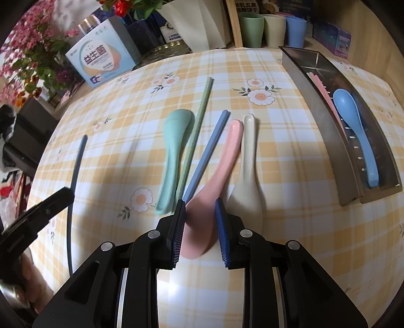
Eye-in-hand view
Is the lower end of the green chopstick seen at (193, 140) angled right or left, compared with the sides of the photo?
Left

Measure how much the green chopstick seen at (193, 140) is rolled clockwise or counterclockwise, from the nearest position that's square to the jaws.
15° clockwise

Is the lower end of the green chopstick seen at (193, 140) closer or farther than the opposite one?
Closer

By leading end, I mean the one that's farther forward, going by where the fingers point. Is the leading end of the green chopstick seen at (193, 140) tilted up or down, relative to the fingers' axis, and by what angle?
51° up

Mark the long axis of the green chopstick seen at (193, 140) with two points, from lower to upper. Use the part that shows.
(176, 203) and (211, 77)

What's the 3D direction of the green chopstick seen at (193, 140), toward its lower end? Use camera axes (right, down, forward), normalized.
x=-0.19, y=0.88, z=-0.43

